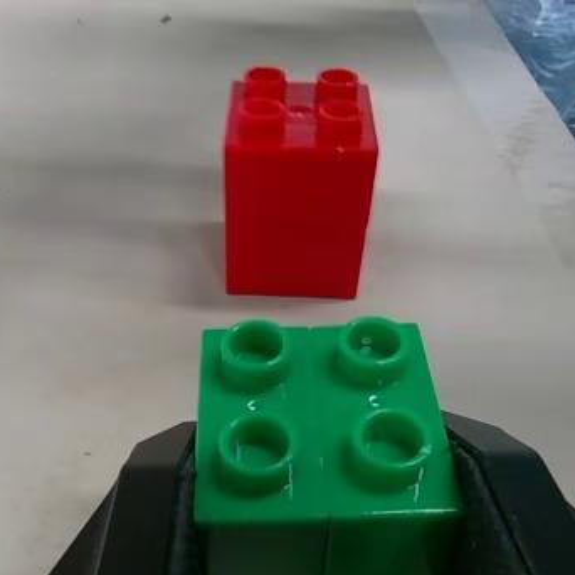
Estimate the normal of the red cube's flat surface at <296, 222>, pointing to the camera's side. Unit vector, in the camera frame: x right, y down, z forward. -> (0.03, 0.58, -0.81)
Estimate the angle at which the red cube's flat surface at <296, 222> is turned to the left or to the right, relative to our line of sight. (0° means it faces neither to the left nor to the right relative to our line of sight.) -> 3 degrees right
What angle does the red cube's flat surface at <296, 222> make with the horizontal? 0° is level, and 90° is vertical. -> 87 degrees
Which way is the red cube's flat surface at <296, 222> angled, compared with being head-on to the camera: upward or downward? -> down
